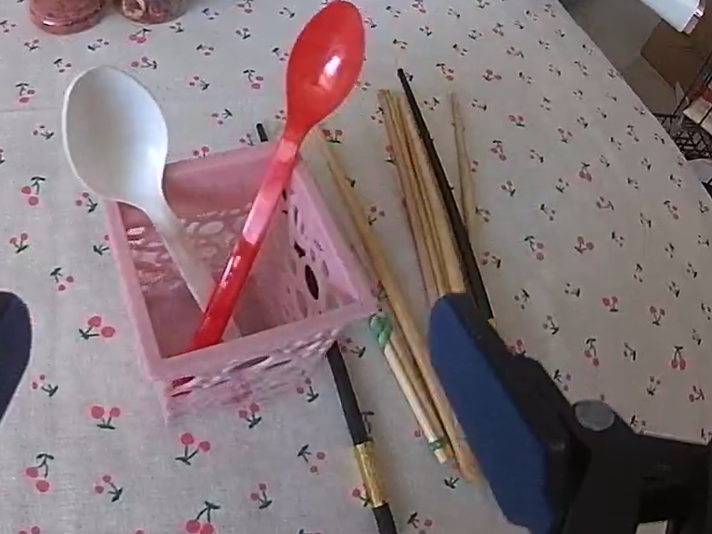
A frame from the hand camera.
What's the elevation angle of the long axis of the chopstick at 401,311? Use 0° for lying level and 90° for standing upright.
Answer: 1 deg.
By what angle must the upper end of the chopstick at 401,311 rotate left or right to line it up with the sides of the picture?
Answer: Turn it right by 24 deg.
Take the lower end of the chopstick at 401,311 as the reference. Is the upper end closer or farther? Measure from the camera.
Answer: Farther.
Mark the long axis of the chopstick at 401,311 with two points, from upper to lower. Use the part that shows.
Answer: 321,139 and 472,484
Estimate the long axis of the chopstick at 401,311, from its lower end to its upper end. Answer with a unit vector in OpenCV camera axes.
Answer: (-0.38, -0.86, 0.35)
